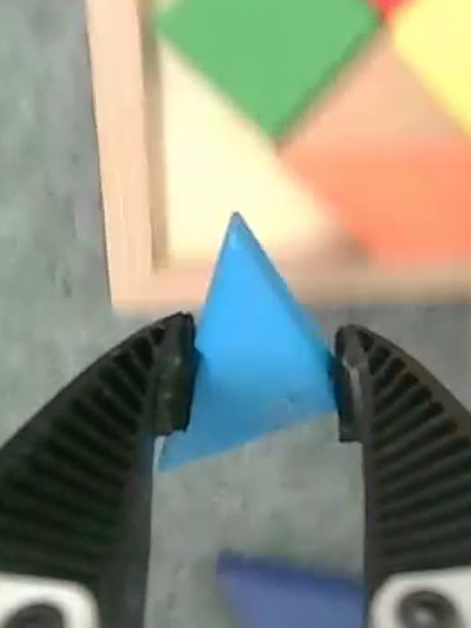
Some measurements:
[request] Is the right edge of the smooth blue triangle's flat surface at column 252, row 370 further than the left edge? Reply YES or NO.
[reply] NO
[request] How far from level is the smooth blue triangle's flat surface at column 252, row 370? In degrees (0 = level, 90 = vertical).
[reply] 21 degrees
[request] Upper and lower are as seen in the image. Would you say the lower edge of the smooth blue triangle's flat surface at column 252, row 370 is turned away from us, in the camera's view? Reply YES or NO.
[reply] YES
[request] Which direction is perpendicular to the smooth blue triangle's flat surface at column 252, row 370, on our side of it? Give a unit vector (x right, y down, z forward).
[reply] (-0.17, 0.26, -0.95)
